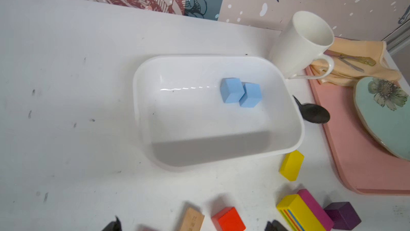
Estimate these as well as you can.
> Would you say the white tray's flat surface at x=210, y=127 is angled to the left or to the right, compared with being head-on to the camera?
Right.
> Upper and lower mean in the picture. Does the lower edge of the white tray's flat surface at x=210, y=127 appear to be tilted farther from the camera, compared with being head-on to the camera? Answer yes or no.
No.
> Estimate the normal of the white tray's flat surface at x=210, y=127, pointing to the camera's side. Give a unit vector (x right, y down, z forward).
x=0.27, y=-0.45, z=-0.85
